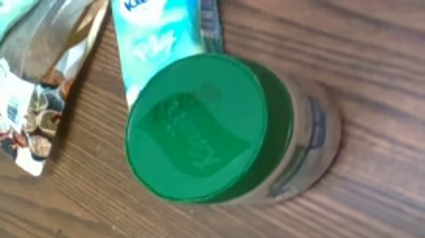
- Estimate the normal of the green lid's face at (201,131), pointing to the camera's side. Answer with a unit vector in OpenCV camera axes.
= [-0.46, -0.15, -0.88]
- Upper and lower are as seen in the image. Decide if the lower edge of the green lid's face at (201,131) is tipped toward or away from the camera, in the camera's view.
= toward the camera
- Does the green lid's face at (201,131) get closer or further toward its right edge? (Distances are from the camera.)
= closer
